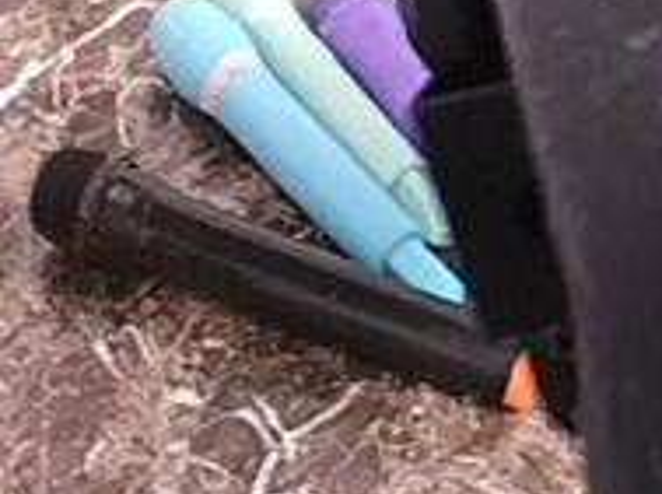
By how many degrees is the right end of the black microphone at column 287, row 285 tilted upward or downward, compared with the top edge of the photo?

22 degrees down

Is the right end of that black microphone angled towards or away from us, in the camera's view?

towards

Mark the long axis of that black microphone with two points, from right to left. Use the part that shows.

column 541, row 385 and column 36, row 179

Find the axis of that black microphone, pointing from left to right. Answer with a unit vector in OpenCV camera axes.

[0.92, 0.36, -0.14]

